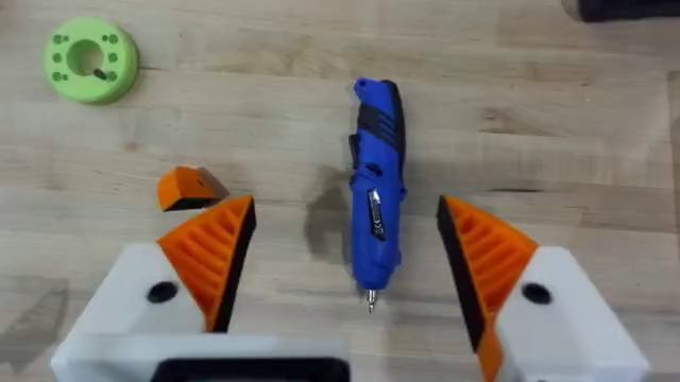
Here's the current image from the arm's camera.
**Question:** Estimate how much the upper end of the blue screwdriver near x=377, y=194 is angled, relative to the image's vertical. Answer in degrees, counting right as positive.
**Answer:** 2

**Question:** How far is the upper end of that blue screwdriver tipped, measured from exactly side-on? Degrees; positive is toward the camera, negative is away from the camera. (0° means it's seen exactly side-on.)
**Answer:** -3

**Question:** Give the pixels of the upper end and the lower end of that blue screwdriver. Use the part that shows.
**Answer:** x=381, y=79 and x=372, y=311

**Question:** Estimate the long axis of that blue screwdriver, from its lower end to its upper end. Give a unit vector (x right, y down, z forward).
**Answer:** (0.04, -1.00, 0.05)

